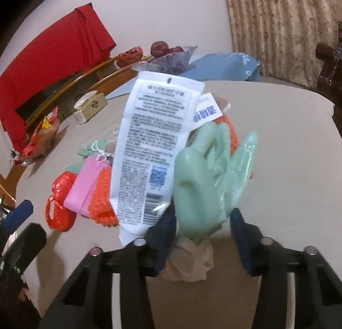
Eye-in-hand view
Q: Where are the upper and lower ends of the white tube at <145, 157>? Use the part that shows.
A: <171, 71> and <133, 247>
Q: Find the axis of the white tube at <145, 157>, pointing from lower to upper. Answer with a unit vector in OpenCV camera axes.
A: (0.25, -0.93, -0.28)
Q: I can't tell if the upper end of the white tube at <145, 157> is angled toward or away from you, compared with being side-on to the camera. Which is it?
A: Toward me
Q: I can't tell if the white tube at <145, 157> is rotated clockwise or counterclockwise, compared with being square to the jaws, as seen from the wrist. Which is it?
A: Clockwise
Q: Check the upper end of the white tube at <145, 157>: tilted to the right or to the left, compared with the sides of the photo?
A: To the right
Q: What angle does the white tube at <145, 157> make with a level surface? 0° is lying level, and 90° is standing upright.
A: 46°
